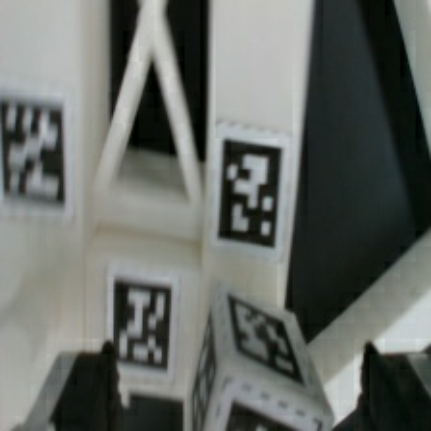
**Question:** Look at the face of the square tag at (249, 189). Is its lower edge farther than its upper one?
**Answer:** yes

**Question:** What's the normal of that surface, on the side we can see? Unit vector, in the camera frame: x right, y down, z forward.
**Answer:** (0.01, 0.29, -0.96)

